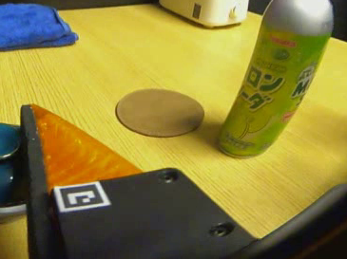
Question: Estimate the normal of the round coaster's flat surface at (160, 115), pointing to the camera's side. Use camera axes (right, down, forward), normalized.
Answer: x=0.20, y=-0.77, z=-0.61

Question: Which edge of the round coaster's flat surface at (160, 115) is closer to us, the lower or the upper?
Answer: The lower edge.

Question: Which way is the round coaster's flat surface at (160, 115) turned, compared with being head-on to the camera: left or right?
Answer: Right.

